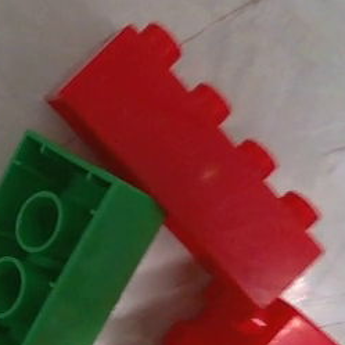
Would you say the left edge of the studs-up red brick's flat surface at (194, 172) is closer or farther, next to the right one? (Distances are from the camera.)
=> Closer
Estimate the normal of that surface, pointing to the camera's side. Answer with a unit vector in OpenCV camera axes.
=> x=0.30, y=0.12, z=-0.94
